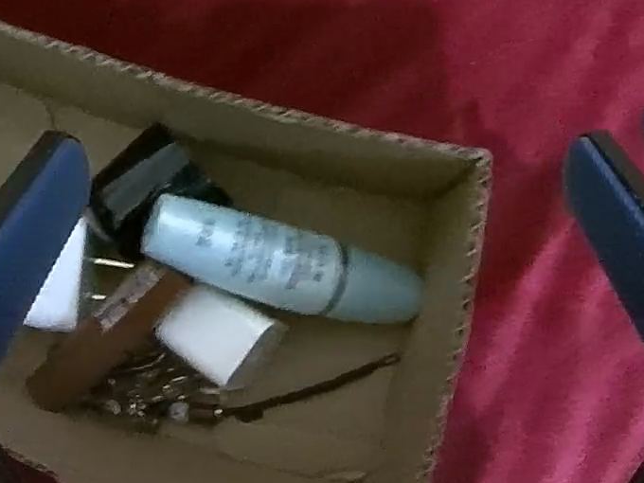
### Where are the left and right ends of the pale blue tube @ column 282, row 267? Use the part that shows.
column 148, row 218 and column 420, row 304

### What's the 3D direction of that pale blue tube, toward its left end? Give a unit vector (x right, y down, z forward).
[-0.89, -0.30, -0.34]

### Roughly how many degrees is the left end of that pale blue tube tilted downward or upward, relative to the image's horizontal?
Up by 18 deg

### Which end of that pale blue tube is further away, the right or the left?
Right

